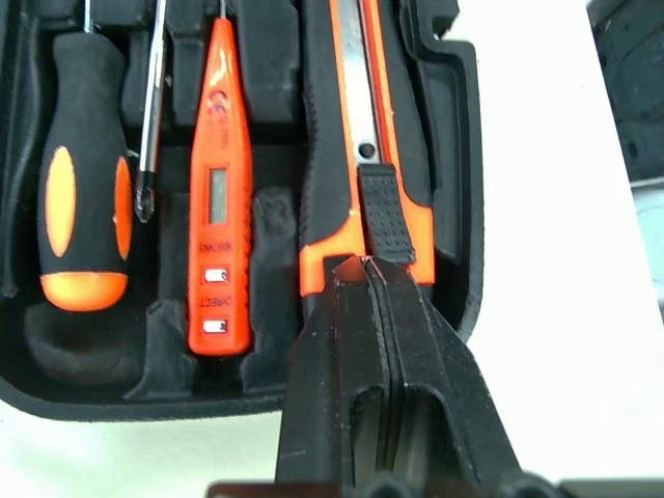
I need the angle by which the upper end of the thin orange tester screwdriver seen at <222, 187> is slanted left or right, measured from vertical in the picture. 1° right
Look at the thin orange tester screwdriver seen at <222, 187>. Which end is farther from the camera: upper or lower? the upper end
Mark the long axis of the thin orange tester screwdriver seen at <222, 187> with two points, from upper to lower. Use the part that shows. <225, 0> and <220, 355>
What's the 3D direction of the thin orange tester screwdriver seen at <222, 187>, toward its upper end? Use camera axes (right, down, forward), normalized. (-0.04, -0.98, 0.20)
